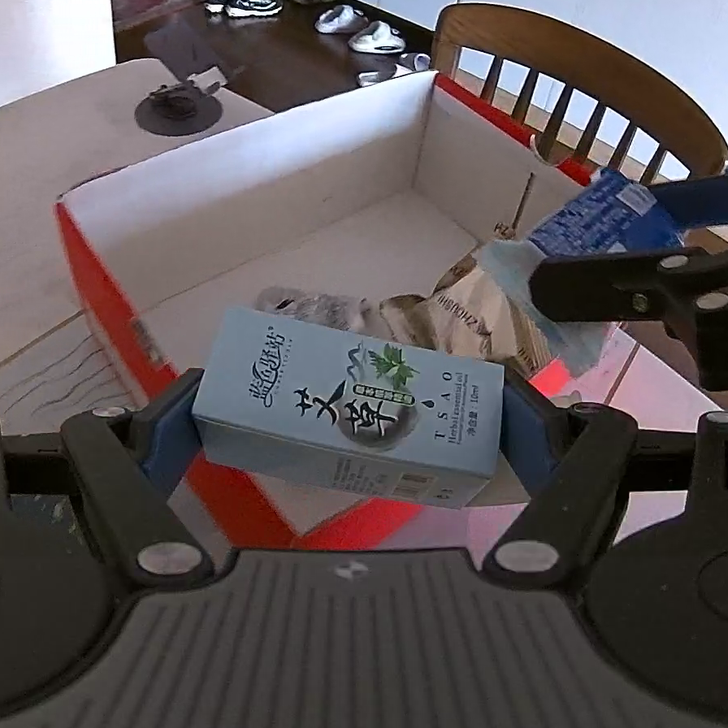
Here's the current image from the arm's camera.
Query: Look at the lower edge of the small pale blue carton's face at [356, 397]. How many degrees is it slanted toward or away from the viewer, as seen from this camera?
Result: 21° toward
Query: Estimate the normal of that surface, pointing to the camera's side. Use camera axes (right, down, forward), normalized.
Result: [0.12, -0.41, -0.91]
